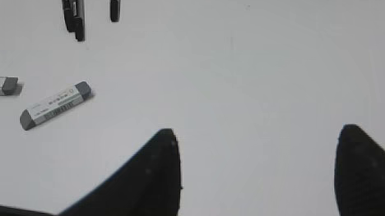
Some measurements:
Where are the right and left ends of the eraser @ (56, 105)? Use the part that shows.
(90, 87) and (20, 124)

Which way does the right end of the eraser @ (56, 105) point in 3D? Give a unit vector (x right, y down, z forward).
(0.81, -0.52, 0.26)

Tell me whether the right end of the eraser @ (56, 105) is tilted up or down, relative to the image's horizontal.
up

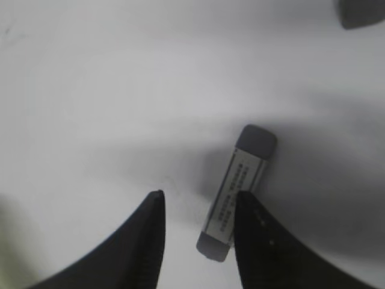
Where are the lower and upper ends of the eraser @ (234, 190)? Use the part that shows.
(202, 255) and (263, 129)

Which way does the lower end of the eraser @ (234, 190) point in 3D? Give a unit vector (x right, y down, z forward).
(-0.37, 0.88, 0.31)

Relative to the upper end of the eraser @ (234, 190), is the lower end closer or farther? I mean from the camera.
farther

